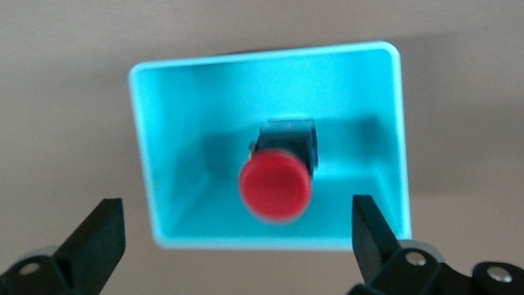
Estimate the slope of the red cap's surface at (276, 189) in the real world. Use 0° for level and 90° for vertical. 2°
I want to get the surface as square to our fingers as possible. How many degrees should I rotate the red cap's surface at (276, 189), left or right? turn it right by 8°
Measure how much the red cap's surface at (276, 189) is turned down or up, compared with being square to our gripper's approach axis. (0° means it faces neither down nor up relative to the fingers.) down by 1°
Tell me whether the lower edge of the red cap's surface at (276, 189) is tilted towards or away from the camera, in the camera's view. away
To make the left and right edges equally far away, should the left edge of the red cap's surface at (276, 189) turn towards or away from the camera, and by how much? turn it towards the camera by 7°
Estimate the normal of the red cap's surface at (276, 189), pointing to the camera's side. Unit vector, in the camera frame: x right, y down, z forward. x=-0.15, y=0.32, z=-0.94
